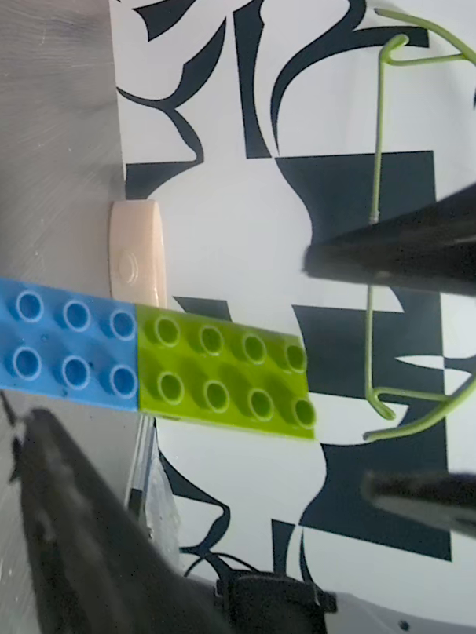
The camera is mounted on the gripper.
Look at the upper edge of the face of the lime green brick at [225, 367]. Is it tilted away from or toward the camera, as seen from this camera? away from the camera
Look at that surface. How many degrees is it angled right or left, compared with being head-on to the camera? right by 39 degrees
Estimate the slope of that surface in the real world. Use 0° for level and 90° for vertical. 53 degrees
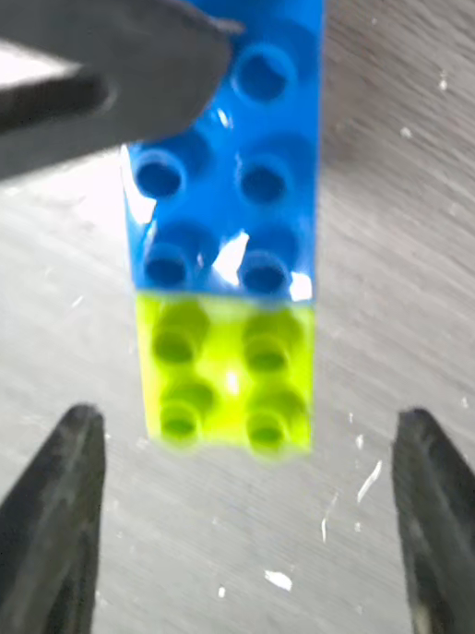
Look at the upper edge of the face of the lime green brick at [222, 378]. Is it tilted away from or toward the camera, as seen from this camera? toward the camera
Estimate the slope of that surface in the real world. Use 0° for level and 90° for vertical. 5 degrees
